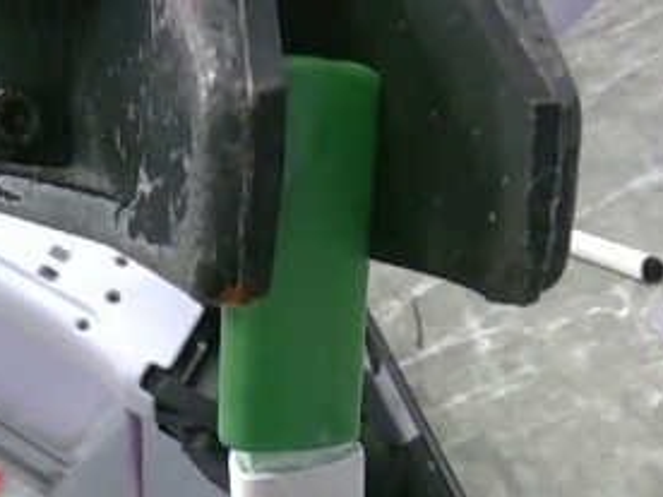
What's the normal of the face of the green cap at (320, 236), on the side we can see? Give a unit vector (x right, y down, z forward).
(0.06, 0.44, -0.90)
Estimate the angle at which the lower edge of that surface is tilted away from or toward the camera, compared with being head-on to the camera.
25 degrees away
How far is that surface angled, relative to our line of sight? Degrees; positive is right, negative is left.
4
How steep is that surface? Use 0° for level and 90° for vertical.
83 degrees
